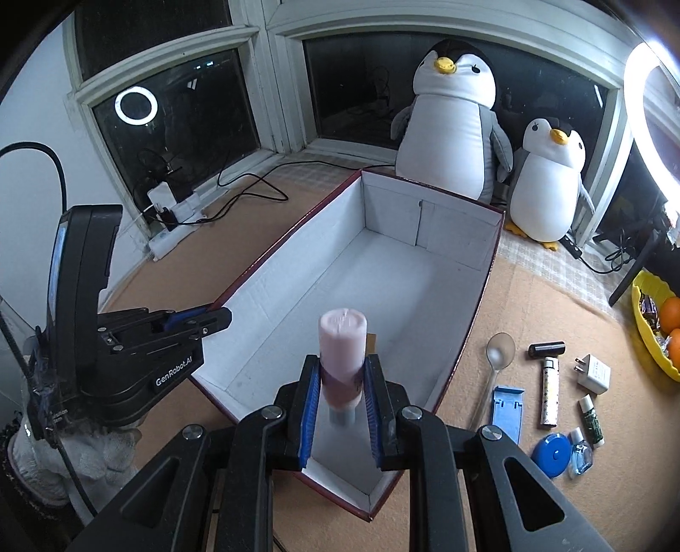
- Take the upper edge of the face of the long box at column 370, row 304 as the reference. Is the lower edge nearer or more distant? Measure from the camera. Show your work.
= Normal (right, down, forward): x=-0.09, y=-0.65, z=-0.76
Result: Nearer.
